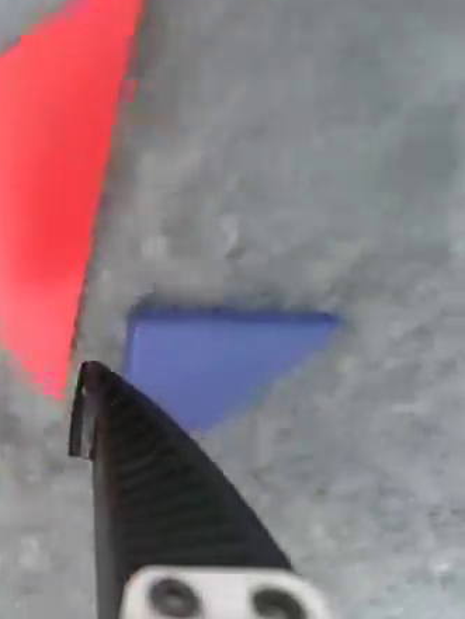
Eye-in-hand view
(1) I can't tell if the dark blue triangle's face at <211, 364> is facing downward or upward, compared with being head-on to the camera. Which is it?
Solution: Down
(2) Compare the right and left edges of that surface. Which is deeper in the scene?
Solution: Right
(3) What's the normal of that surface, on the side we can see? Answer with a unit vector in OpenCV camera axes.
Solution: x=0.24, y=0.42, z=-0.87
